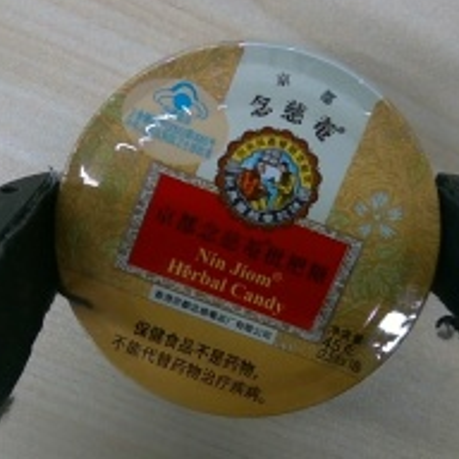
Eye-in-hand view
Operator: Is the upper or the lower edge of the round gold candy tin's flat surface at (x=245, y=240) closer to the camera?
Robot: upper
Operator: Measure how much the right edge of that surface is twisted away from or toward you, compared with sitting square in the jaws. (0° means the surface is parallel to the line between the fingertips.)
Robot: toward by 2°
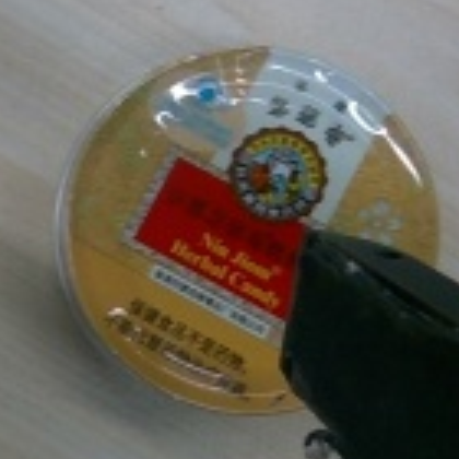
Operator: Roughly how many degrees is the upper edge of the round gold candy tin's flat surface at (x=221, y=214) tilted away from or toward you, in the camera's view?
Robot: away by 2°
